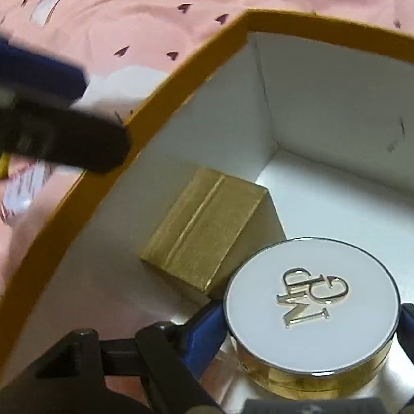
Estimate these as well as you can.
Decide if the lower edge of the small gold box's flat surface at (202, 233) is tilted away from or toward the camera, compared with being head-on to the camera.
Toward
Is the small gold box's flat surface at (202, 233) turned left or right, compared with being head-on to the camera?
Left
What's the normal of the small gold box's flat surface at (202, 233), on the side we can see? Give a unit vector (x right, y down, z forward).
x=-0.27, y=-0.51, z=-0.81
